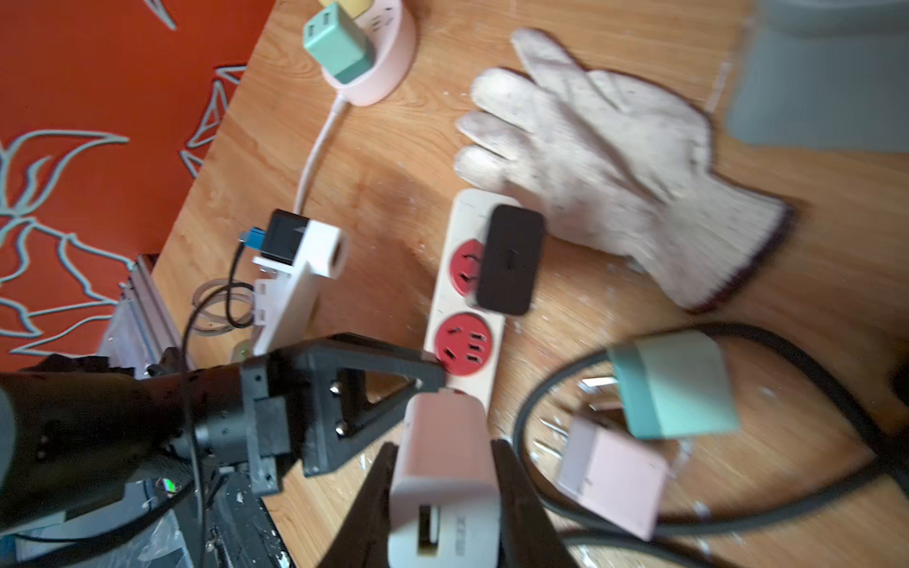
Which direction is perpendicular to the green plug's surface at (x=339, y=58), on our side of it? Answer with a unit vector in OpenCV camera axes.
(0.14, 0.96, -0.25)

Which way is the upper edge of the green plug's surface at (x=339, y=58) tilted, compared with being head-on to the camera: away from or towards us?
towards

